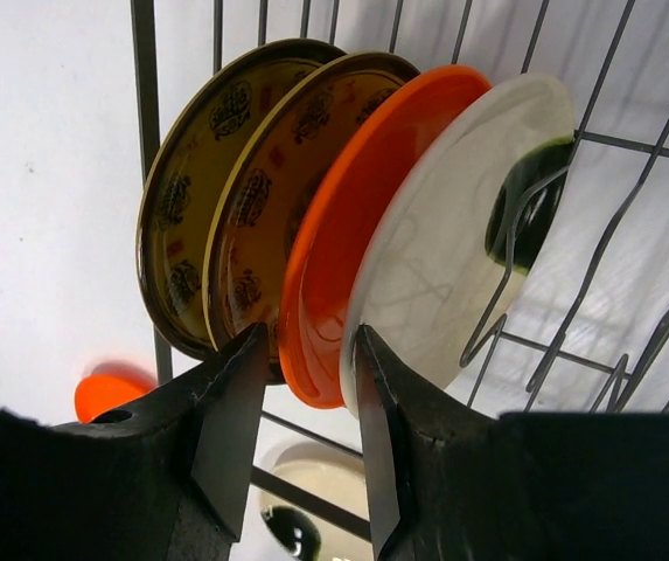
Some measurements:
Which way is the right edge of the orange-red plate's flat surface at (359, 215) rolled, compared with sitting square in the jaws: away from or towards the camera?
Away from the camera.

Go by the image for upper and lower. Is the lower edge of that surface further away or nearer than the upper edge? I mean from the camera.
Further away.

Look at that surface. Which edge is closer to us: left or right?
The left edge.

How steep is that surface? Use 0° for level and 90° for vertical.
68°.

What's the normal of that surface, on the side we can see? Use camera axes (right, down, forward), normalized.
[0.70, 0.42, -0.58]

